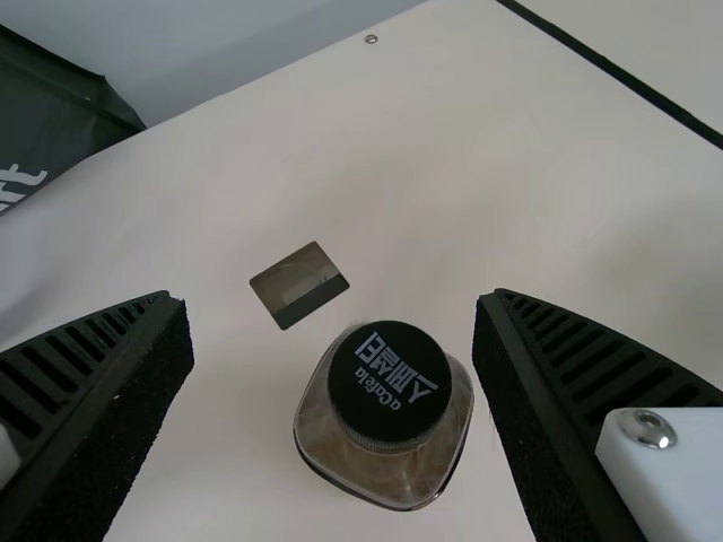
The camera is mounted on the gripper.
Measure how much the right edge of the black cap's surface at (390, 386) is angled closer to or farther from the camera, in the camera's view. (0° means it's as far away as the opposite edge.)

Farther by 3°

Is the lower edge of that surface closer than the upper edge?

Yep

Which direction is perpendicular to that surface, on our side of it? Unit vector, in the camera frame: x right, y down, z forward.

(0.00, -0.46, -0.89)

